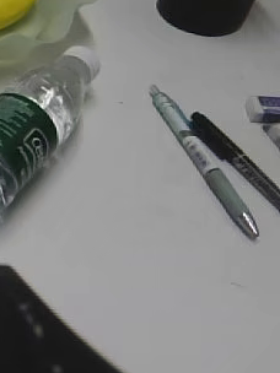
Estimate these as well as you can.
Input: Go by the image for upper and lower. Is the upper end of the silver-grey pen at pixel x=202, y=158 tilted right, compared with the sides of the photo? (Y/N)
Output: N
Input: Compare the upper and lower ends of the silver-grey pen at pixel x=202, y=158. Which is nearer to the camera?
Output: Lower
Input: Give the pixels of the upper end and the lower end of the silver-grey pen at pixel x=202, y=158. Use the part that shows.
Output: x=152, y=85 and x=256, y=238
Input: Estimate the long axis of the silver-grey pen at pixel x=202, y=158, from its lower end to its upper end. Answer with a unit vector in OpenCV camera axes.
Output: (-0.39, -0.76, 0.52)
